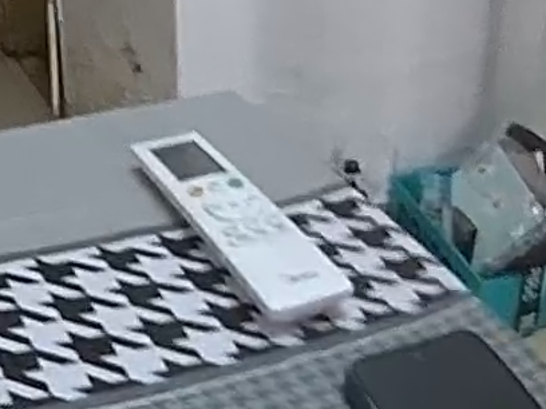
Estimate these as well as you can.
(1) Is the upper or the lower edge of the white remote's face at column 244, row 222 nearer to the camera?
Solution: lower
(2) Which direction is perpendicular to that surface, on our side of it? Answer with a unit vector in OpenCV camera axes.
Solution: (0.04, -0.86, -0.51)
